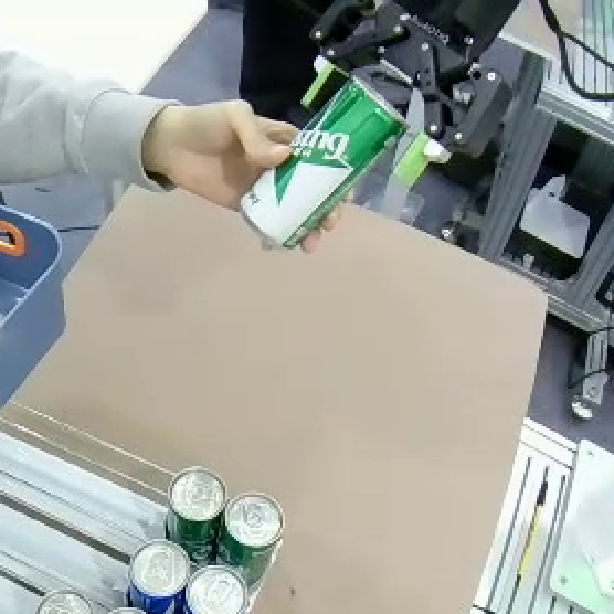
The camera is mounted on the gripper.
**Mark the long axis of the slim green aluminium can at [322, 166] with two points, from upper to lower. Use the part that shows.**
[384, 99] and [260, 234]

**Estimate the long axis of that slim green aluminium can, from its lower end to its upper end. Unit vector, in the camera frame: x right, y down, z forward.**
[0.69, -0.68, -0.26]

